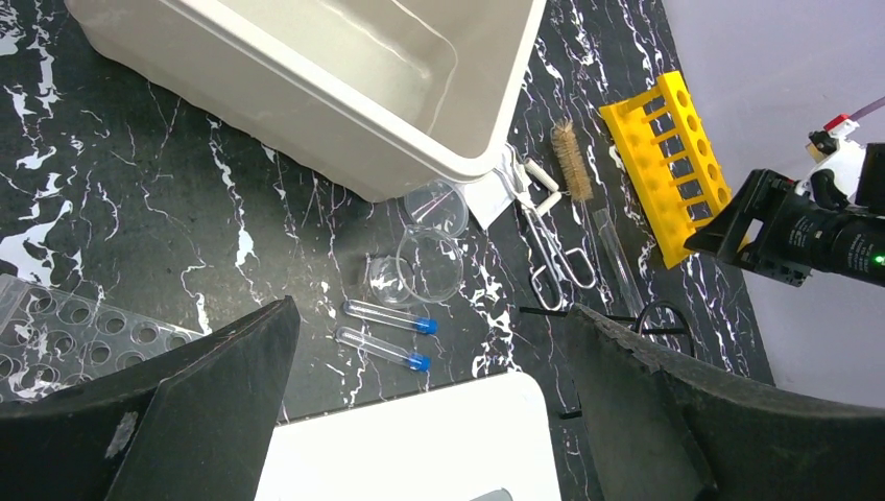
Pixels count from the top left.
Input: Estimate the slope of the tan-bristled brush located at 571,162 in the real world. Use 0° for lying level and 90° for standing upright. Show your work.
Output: Ends: upper 558,122; lower 584,201
Axis, lower to upper (right, down, forward): x=-0.33, y=-0.95, z=-0.03
Up: x=0.51, y=-0.21, z=-0.83
Result: 3 degrees
